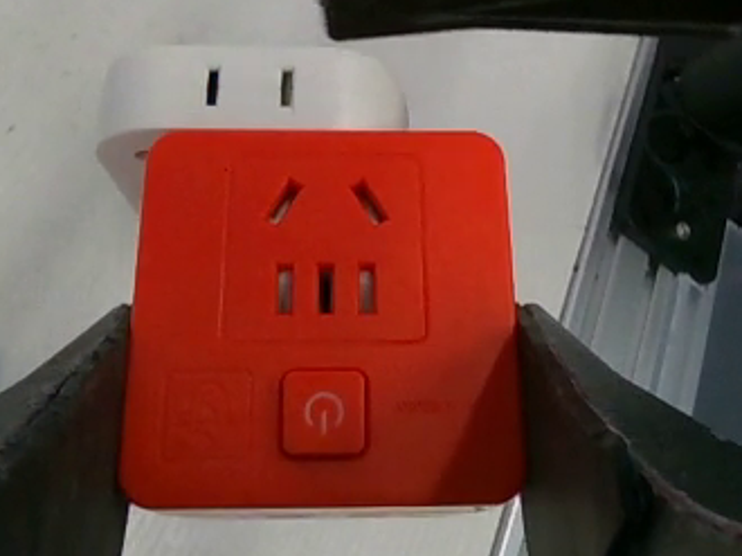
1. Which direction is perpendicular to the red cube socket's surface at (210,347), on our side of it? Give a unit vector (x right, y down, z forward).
[0.03, -0.29, -0.96]
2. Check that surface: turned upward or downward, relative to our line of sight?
upward
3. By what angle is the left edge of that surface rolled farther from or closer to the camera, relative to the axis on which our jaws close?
2 degrees closer to the camera
